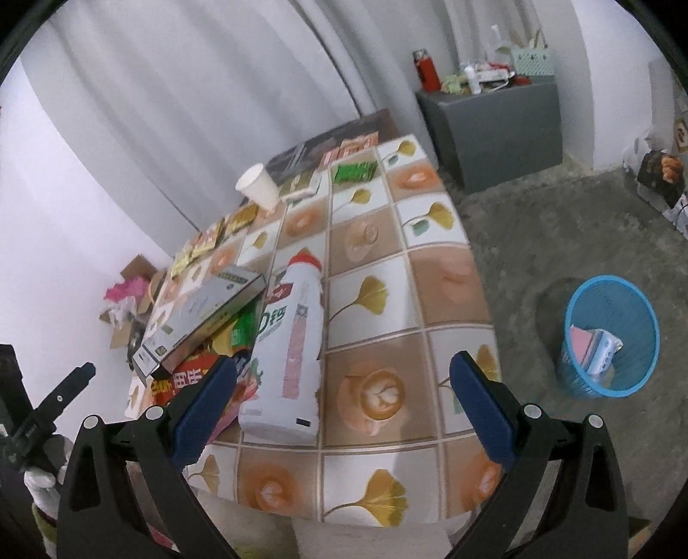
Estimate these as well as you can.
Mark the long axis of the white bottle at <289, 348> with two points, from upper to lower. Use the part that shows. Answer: <304, 253> and <278, 443>
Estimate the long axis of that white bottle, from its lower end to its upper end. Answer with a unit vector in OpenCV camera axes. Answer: (0.00, -0.70, 0.72)
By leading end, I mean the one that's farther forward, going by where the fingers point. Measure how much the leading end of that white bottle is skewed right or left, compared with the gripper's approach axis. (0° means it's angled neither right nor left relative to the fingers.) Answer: 1 degree right
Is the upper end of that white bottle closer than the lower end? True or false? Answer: false
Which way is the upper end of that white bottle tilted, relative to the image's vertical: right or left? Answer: right
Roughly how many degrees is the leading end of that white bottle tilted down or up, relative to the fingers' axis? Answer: 30 degrees up
